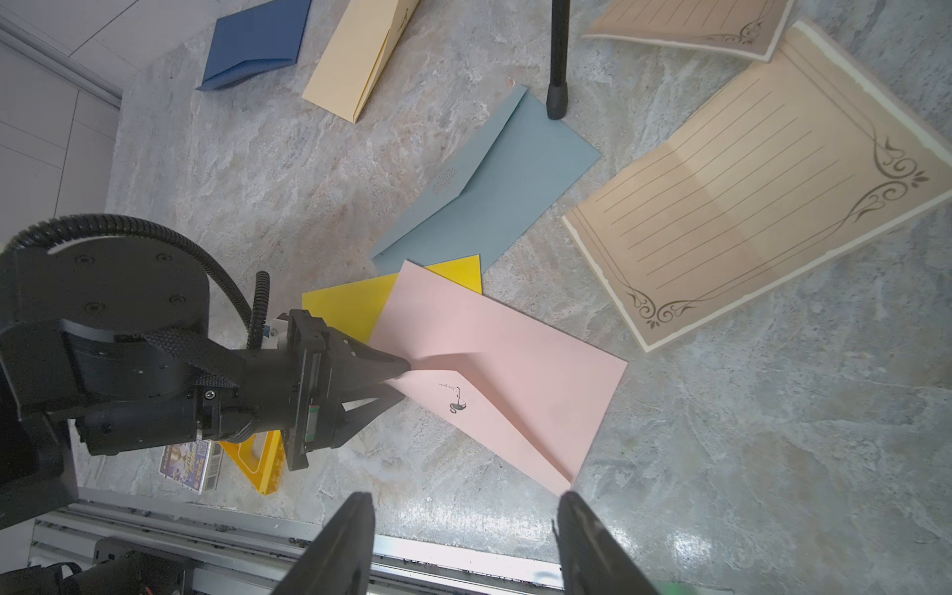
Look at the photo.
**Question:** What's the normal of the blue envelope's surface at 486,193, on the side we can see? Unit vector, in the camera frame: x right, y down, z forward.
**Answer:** [-0.33, -0.20, -0.92]

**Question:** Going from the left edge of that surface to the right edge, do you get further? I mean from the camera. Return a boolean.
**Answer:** False

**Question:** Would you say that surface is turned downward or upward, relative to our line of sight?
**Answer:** Up

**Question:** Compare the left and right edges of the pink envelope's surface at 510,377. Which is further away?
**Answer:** Left

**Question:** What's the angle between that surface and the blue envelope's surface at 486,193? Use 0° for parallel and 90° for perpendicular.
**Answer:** 0 degrees

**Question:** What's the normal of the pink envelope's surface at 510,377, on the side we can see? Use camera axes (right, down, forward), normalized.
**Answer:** [-0.32, -0.20, -0.93]

